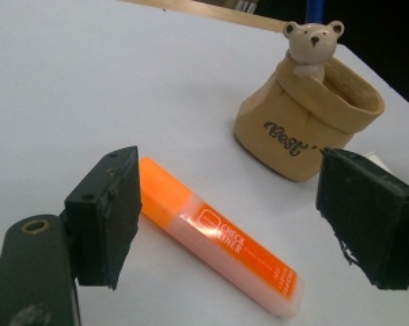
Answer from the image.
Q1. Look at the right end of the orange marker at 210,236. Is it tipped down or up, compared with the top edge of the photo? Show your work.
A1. Ends: right 300,306; left 130,173
Result: Down.

